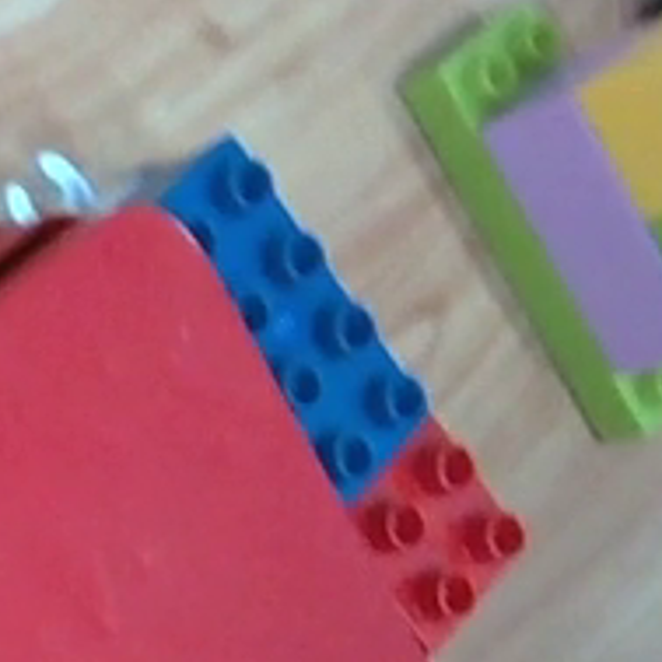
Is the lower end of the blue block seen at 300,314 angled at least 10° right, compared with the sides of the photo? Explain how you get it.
Ends: lower 402,477; upper 201,155
Result: yes
